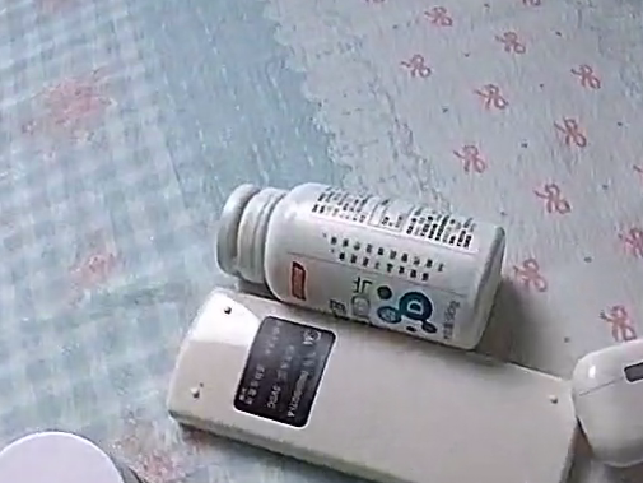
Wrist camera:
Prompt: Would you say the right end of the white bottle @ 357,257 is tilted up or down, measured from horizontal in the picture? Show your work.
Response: Ends: right 497,288; left 217,231
Result: down

